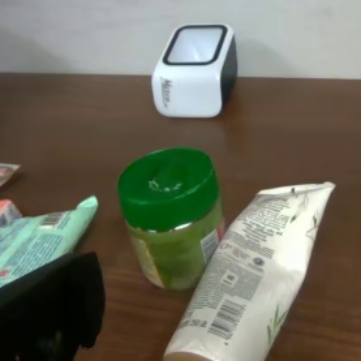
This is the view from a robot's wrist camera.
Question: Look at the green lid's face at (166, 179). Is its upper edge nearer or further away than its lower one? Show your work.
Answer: Normal (right, down, forward): (-0.21, -0.79, -0.58)
Result: Further away.

